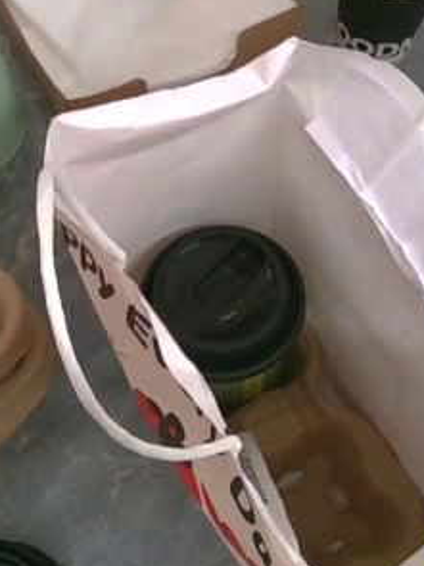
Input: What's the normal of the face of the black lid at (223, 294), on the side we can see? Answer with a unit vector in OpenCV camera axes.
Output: [-0.14, -0.41, -0.90]
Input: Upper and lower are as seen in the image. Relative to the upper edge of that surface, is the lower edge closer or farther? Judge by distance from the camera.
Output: closer
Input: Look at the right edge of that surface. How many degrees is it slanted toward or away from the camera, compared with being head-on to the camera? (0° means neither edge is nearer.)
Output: toward by 8°
